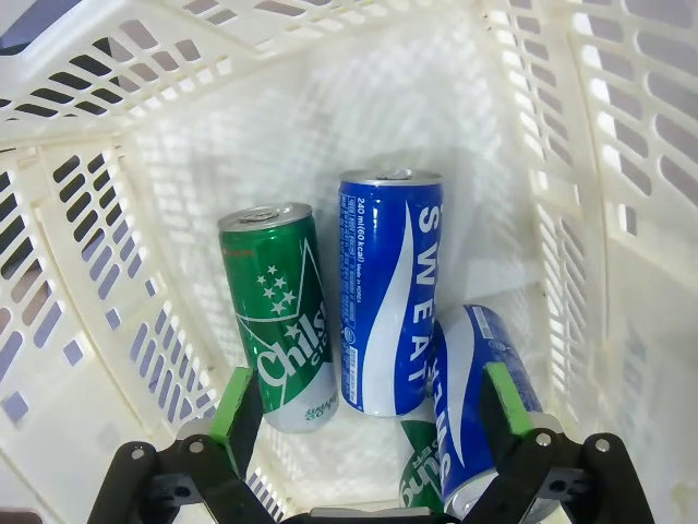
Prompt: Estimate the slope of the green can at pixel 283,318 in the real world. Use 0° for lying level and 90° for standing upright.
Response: 2°

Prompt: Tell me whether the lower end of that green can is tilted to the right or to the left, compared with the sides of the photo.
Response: right

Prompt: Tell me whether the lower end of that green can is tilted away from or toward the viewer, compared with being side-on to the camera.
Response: away

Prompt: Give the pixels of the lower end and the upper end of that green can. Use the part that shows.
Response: 310,430 and 261,206

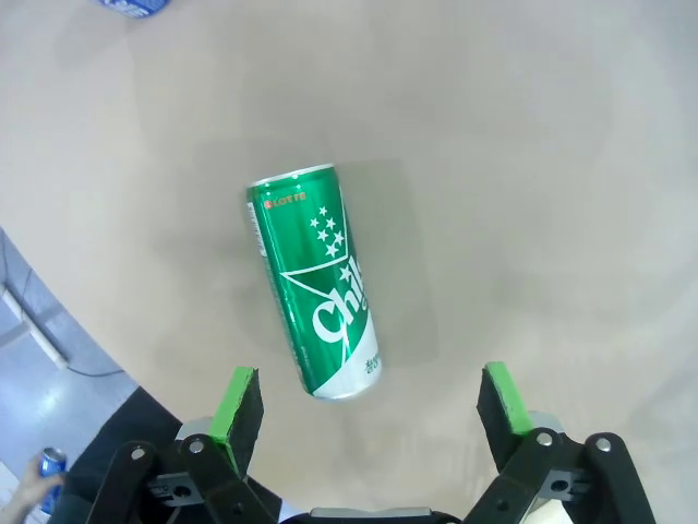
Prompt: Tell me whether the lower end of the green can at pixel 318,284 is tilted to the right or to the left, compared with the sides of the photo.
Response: right

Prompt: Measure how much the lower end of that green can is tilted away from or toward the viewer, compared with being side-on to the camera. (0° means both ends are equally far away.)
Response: 17° away

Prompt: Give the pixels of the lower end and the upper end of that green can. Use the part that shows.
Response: 350,396 and 288,172

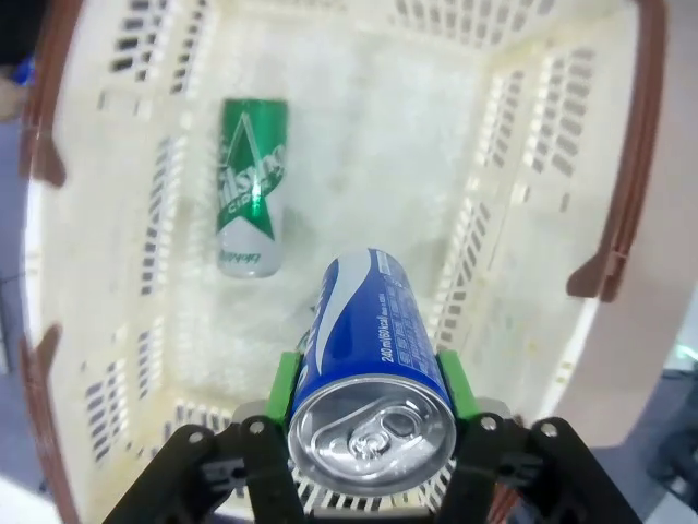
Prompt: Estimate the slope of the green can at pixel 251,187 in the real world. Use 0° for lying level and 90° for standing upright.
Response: 1°

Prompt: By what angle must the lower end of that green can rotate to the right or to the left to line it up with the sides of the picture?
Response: turn it 2° right

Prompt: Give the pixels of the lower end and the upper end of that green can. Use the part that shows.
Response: 249,276 and 257,99

